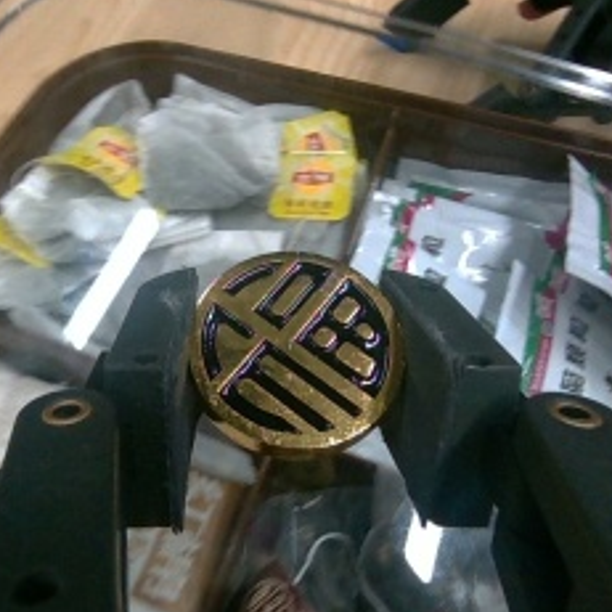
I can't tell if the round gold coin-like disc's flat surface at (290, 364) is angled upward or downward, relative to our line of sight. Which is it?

Up

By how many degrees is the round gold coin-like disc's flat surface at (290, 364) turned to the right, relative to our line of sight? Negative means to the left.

2

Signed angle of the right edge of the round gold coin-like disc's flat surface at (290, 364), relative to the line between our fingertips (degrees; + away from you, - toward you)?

-3

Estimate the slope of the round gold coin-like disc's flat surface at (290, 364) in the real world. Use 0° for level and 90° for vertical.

3 degrees

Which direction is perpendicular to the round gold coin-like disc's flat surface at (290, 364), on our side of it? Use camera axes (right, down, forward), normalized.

(0.06, -0.54, -0.84)

